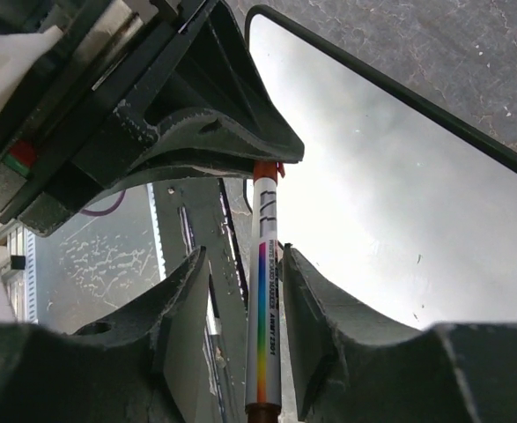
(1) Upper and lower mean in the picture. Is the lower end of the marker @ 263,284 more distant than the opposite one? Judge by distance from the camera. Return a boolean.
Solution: false
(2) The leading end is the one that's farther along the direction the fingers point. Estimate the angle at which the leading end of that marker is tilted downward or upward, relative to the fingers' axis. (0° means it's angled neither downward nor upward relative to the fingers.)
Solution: 4° downward
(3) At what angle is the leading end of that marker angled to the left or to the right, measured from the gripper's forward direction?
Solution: 2° to the right
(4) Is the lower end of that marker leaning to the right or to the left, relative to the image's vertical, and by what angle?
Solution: 1° to the left
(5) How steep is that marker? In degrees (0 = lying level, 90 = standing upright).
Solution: 27°
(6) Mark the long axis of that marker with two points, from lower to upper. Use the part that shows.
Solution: 261,422 and 266,161
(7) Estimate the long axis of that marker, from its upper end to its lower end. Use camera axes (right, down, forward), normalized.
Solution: (-0.03, 0.73, -0.69)
